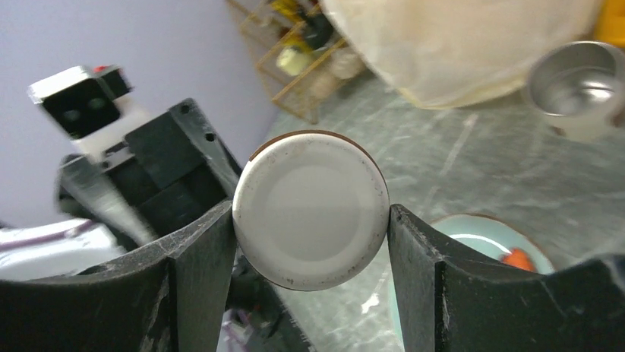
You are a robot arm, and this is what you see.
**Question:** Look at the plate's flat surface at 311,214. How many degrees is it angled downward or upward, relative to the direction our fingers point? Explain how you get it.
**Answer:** Normal (right, down, forward): (-0.01, 0.10, -0.99)
Fingers: (0.03, -0.78, 0.63)
Result: 45 degrees up

